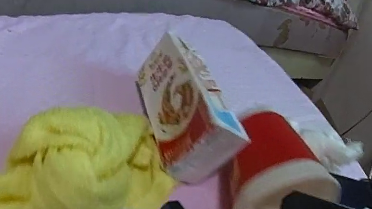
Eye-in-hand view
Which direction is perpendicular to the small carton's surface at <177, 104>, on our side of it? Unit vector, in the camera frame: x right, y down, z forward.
[-0.73, -0.31, -0.61]
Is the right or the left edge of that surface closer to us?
right
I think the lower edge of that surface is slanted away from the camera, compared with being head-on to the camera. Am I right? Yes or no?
no
